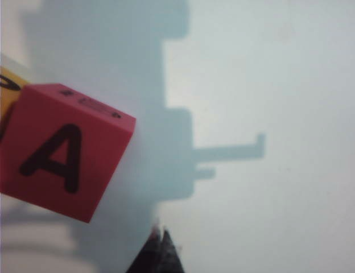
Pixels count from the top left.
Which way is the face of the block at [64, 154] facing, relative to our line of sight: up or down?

Down.

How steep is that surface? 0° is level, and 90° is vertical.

1°.

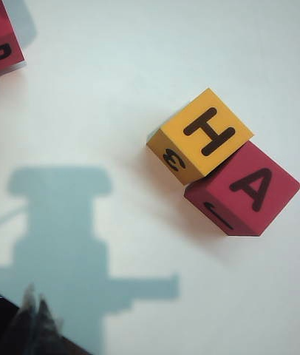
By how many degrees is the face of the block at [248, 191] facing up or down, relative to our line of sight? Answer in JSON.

{"direction": "up", "degrees": 7}

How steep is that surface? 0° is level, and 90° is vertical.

1°.

